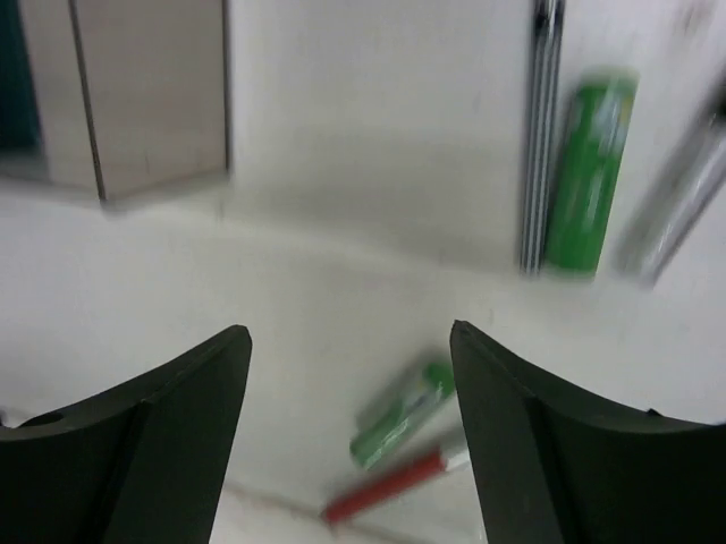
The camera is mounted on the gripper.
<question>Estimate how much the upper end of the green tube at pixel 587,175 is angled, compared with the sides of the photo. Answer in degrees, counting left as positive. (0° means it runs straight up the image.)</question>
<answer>-11</answer>
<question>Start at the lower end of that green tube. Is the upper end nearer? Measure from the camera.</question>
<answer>yes</answer>
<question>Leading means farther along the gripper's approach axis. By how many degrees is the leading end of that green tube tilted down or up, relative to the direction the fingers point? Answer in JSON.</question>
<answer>{"direction": "up", "degrees": 65}</answer>
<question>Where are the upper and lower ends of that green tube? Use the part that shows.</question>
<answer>608,69 and 569,271</answer>
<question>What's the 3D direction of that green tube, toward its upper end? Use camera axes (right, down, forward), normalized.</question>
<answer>(-0.02, -0.91, -0.42)</answer>
